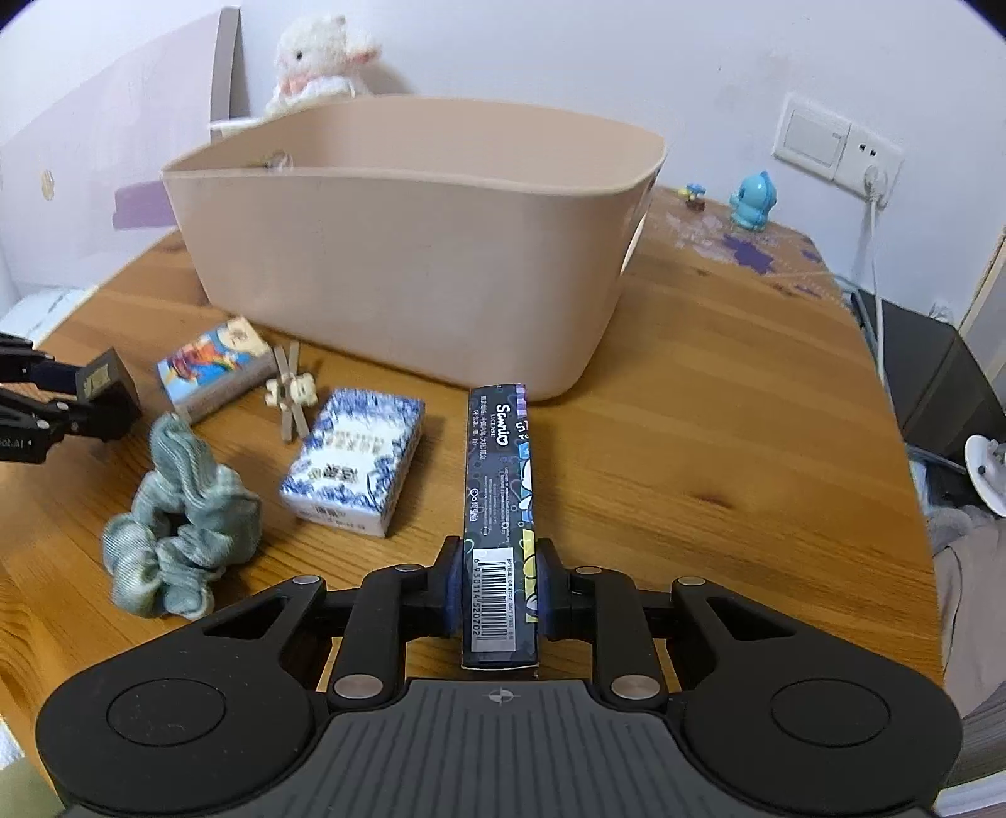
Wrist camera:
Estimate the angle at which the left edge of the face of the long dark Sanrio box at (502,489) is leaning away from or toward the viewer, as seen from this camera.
8° away

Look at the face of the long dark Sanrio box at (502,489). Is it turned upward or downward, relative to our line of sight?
Up

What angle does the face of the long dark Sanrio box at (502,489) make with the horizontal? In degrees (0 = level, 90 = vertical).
10°

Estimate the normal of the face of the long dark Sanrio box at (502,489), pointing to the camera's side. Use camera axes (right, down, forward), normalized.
(-0.11, -0.65, -0.75)

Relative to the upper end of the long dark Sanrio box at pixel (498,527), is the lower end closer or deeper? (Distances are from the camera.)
Closer

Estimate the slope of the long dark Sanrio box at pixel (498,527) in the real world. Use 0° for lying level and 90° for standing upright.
5°

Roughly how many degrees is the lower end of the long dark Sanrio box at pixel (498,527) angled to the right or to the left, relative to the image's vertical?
0°

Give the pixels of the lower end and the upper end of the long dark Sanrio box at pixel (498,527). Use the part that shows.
(498,669) and (499,384)

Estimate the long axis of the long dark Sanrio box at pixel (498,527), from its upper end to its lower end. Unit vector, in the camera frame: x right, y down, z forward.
(0.00, 0.78, -0.63)

